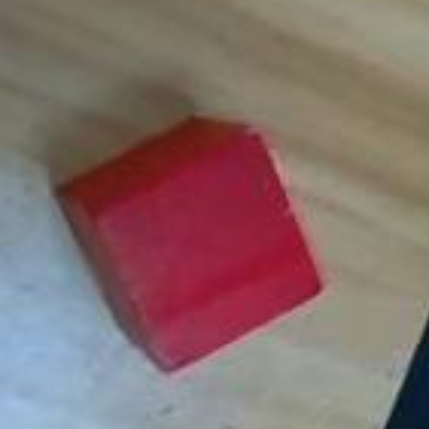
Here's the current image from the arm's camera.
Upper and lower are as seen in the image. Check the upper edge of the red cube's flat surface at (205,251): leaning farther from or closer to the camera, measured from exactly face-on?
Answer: Closer.
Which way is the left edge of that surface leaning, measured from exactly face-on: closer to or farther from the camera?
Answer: Closer.
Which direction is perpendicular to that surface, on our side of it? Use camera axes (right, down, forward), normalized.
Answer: [0.31, 0.23, -0.92]
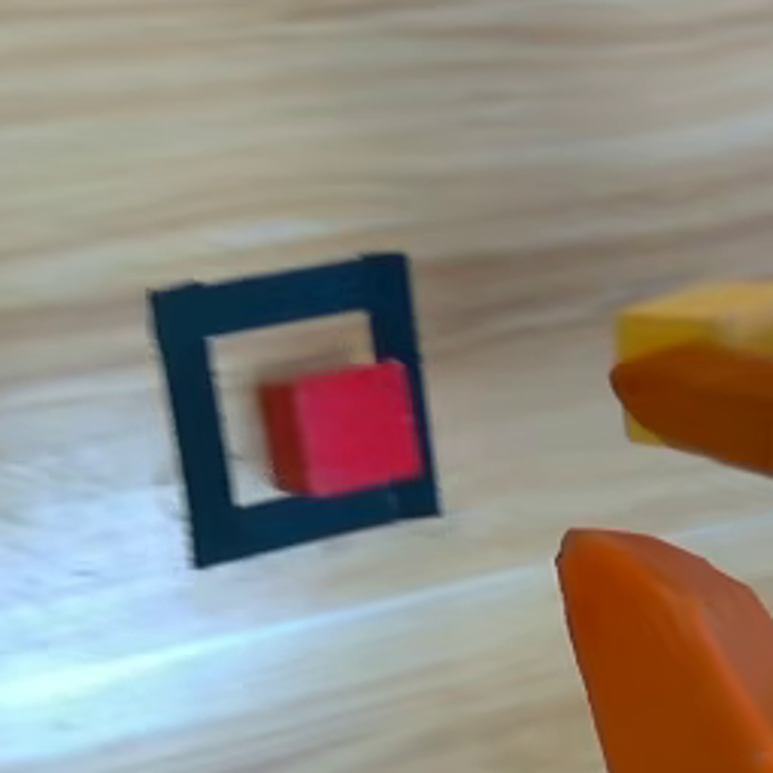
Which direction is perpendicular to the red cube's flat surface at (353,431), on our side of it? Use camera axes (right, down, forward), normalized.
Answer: [0.39, 0.05, -0.92]
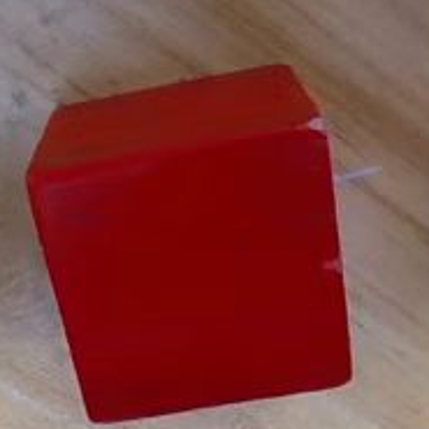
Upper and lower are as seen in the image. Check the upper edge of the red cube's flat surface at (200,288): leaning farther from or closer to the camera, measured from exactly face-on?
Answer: Closer.
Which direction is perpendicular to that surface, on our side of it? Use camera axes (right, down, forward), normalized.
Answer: [0.07, 0.35, -0.93]
